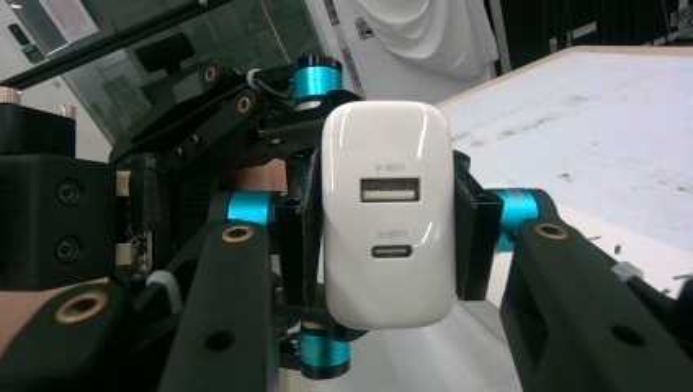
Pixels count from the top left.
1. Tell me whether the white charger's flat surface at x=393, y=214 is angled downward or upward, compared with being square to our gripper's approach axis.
upward
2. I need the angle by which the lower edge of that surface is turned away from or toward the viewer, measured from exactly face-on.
toward the viewer by 1°
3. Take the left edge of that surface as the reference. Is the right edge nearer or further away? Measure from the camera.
further away
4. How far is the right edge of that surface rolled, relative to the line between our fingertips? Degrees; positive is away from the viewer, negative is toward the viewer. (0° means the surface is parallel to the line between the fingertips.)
7
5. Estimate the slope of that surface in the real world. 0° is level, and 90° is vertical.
64°
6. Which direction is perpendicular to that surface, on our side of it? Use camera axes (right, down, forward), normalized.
(0.12, -0.06, -0.99)
